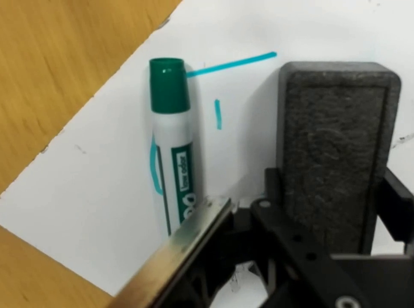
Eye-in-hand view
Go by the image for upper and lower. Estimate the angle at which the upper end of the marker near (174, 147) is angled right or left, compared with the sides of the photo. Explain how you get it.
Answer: Ends: upper (167, 58); lower (180, 233)
Result: Left by 4°.
